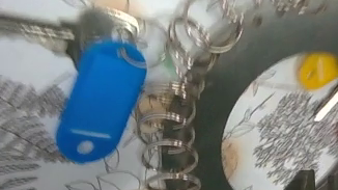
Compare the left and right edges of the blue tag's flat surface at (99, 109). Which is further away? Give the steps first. Normal (right, down, forward): (0.28, 0.37, -0.89)
Result: The right edge.
